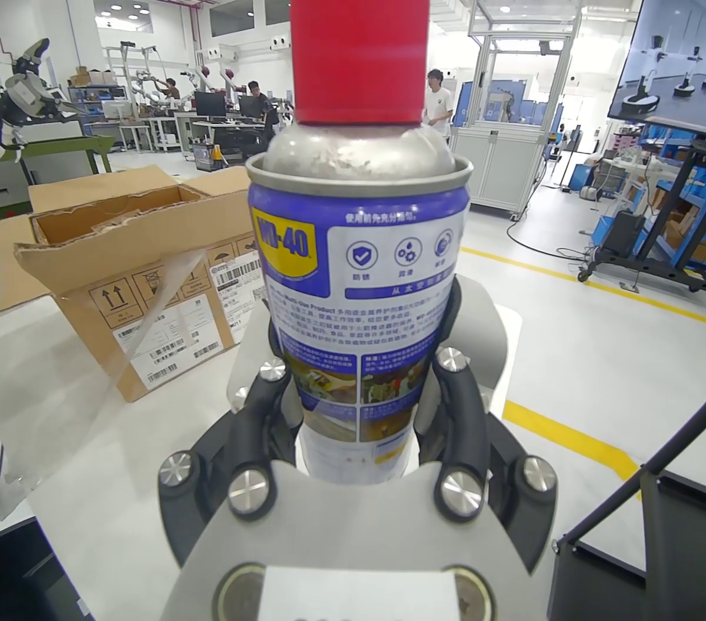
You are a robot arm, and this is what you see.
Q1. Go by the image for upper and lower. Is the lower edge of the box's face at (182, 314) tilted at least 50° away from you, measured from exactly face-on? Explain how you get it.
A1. Normal (right, down, forward): (0.73, 0.44, -0.52)
Result: Nope

